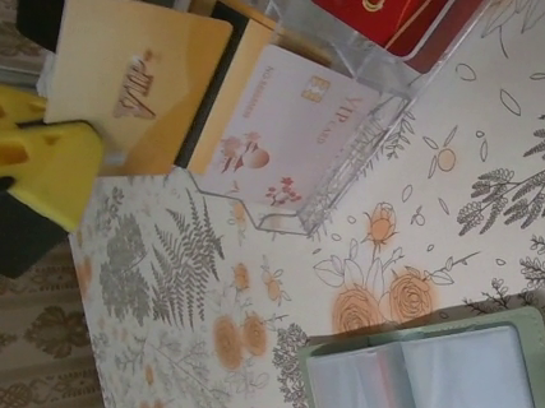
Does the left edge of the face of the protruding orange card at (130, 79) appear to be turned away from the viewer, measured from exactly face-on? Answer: nope
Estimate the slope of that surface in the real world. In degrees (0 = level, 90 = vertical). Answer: 86°
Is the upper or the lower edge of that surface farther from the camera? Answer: the lower edge
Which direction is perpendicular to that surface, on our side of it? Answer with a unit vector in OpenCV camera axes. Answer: x=0.44, y=0.70, z=-0.57
